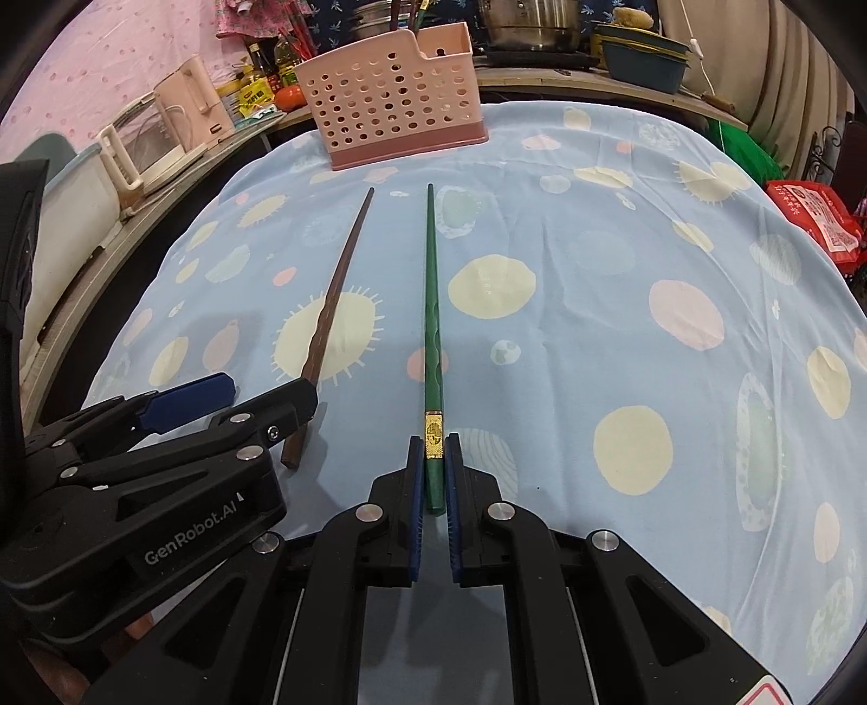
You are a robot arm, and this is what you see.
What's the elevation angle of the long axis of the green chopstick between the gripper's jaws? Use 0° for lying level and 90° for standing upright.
2°
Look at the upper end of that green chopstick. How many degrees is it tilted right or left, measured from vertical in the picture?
left by 1°
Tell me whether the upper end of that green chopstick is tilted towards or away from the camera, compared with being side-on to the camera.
away from the camera
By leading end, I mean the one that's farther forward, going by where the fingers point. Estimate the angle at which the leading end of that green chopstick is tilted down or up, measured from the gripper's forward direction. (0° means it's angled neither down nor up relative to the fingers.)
up by 39°
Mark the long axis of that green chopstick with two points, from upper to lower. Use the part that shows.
(430,184) and (435,516)
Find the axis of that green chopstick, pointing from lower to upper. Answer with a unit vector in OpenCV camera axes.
x=-0.01, y=-0.79, z=0.62
